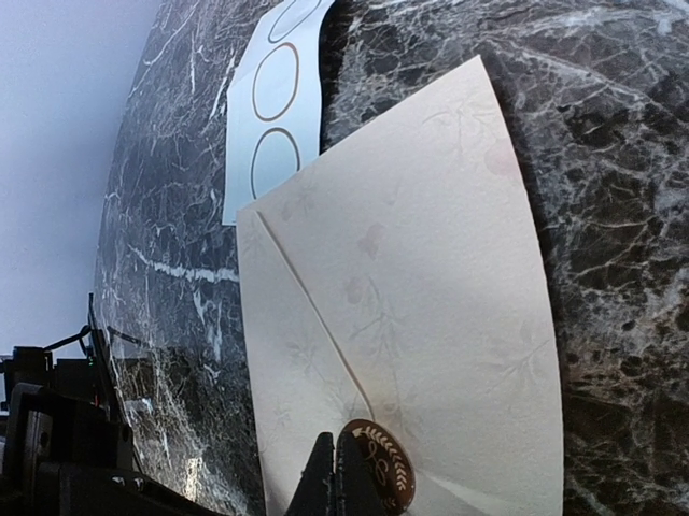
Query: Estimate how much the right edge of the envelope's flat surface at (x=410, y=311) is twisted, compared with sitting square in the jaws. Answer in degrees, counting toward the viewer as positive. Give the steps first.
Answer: Normal (right, down, forward): (-0.71, -0.08, -0.70)
Line between the fingertips: (1.00, -0.01, 0.02)
Result: 46
